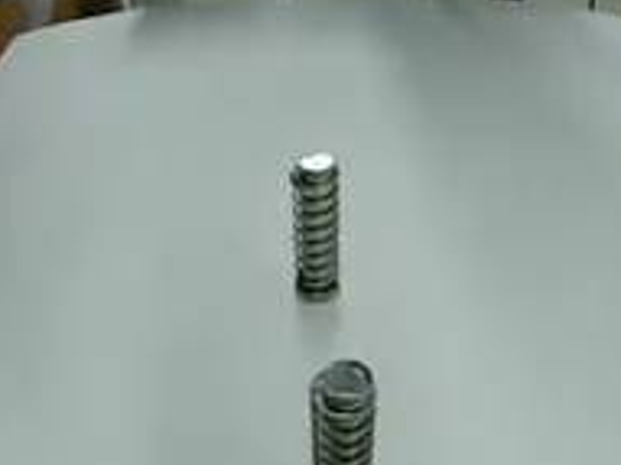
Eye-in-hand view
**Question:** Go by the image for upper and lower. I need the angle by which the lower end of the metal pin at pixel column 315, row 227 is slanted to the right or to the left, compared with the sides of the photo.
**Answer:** 2 degrees right.

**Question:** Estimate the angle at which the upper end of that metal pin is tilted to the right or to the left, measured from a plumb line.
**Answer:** 1 degree left.

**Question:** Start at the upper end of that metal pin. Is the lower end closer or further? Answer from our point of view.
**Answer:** Further.

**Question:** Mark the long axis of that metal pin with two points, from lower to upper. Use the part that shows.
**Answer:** column 317, row 300 and column 312, row 154

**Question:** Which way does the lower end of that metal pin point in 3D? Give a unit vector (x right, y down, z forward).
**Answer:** x=0.03, y=0.77, z=0.63

